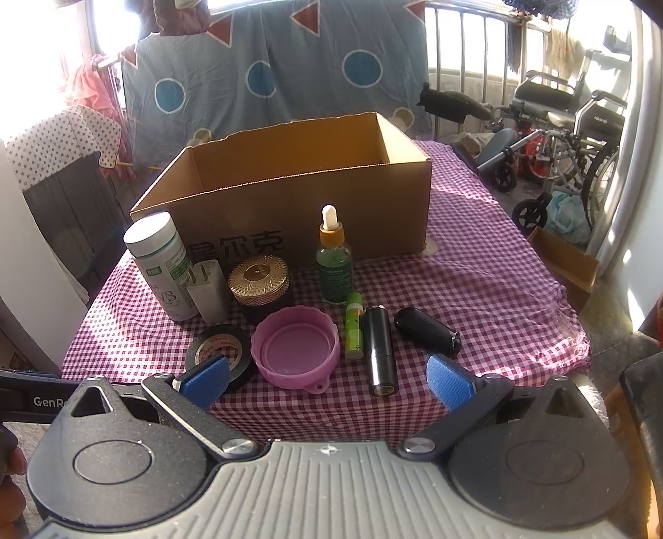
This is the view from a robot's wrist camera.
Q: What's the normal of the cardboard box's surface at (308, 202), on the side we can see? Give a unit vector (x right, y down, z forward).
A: (0.10, 0.66, -0.74)
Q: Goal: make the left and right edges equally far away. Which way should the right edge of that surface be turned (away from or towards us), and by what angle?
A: turn it 3 degrees towards us
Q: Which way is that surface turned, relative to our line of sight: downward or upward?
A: down
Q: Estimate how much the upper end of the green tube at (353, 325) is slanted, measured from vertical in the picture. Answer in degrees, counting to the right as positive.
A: 1
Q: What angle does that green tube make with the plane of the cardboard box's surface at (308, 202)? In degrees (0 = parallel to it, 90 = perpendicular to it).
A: 80 degrees
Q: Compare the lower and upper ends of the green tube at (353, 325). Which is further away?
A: upper
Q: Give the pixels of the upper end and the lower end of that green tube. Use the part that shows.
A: (354, 291) and (352, 360)
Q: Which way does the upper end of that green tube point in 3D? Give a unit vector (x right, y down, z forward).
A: (0.06, -0.66, 0.75)
